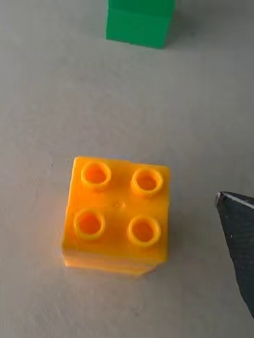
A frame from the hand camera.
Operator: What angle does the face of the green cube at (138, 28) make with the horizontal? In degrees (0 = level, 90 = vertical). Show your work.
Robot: Normal (right, down, forward): (-0.17, 0.83, -0.54)
Up: (0.12, -0.44, -0.89)
Result: 84°
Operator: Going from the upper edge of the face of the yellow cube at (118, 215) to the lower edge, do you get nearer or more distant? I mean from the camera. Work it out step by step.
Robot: Normal (right, down, forward): (0.10, -0.46, -0.88)
Result: nearer
